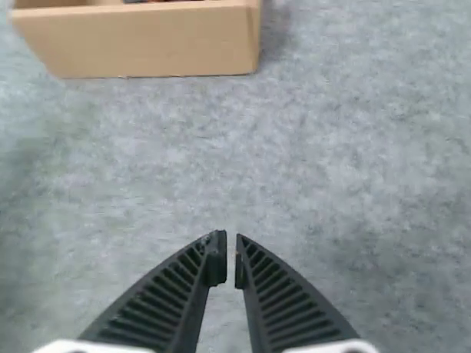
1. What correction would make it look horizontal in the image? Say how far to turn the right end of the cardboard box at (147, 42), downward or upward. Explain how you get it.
Ends: right (260, 39); left (16, 47)
Result: Turn it 2 degrees down
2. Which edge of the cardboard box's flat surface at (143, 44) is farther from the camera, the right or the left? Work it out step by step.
Normal (right, down, forward): [-0.09, 0.89, -0.44]
Result: Left
